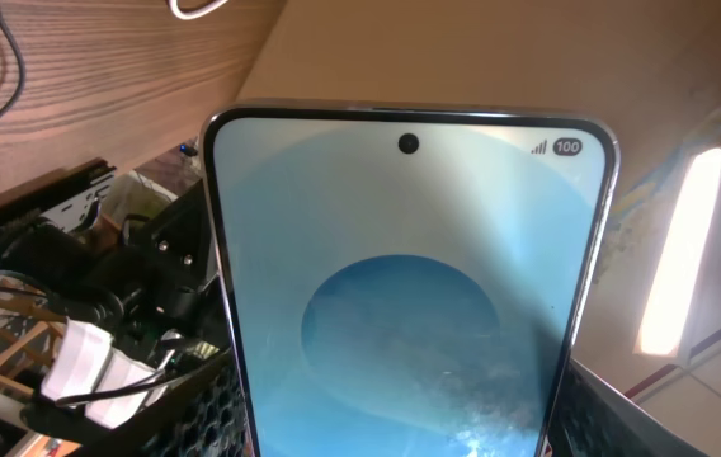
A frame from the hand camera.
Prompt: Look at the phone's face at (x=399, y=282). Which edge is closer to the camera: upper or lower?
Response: upper

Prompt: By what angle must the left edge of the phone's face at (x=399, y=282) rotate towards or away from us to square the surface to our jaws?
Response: 0 degrees

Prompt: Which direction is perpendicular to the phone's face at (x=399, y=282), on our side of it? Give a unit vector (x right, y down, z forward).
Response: (-0.10, 0.36, -0.93)

